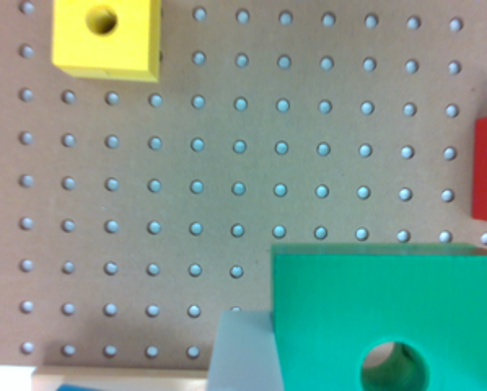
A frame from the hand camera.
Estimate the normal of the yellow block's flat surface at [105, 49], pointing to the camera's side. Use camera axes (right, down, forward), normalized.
x=-0.02, y=0.04, z=-1.00
